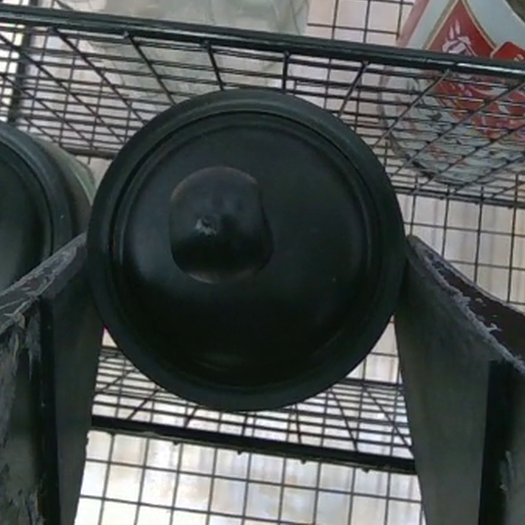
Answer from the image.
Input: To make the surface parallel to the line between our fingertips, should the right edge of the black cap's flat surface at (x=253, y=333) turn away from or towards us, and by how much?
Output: turn it 2° away from us
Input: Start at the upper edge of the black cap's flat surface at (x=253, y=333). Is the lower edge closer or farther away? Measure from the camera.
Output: farther away
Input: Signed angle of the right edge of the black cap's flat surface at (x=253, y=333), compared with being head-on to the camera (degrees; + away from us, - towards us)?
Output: -3
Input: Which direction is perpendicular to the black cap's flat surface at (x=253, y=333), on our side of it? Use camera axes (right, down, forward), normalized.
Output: [-0.03, 0.11, -0.99]
